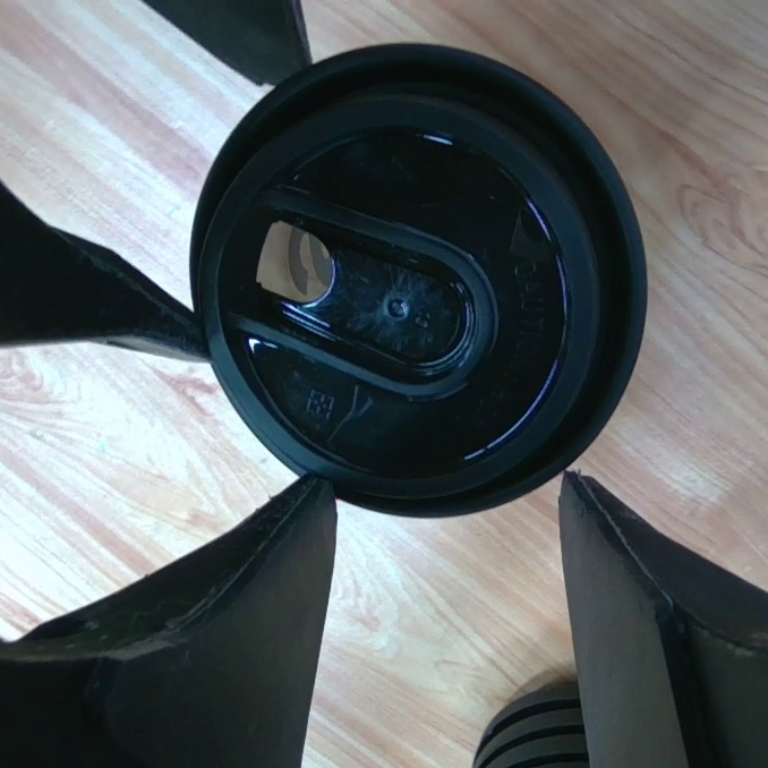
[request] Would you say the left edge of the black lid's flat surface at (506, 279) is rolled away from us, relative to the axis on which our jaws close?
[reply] yes
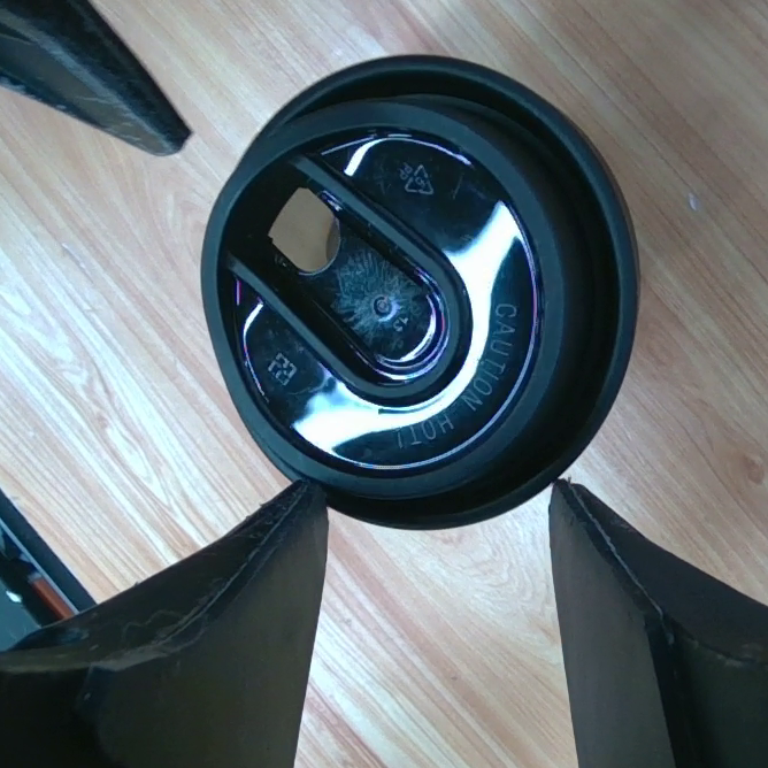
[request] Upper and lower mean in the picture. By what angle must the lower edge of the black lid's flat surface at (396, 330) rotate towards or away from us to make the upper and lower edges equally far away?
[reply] turn it towards us by 4°
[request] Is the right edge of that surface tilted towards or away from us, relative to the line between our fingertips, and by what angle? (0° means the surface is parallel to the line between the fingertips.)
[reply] towards us by 19°
